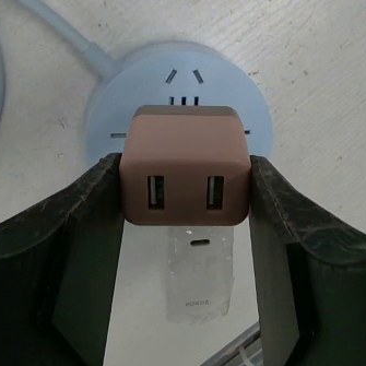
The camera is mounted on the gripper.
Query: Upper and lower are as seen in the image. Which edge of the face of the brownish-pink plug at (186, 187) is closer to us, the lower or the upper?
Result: Upper
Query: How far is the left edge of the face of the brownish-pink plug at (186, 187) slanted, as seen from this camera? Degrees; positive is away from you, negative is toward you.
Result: 1
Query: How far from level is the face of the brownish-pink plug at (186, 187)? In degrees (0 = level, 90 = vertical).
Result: 11 degrees
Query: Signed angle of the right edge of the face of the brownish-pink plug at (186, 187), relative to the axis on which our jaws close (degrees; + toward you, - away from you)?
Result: -2
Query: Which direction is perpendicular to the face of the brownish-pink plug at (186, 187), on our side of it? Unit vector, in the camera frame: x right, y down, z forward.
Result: [-0.02, 0.47, -0.88]
